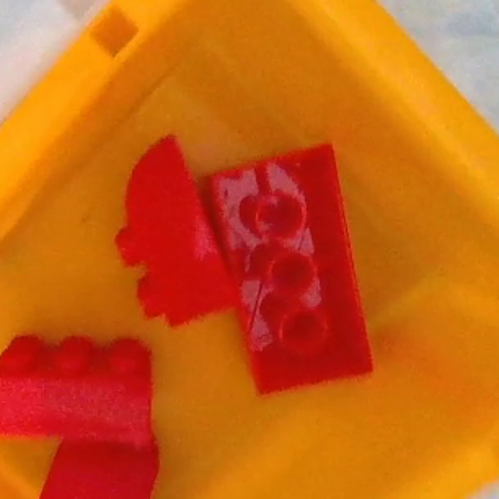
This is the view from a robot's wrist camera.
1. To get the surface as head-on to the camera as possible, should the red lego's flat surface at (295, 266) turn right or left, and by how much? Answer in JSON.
{"turn": "left", "degrees": 10}
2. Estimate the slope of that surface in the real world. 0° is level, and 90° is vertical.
3 degrees
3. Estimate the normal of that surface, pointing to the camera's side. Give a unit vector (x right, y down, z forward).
[0.12, 0.09, -0.99]
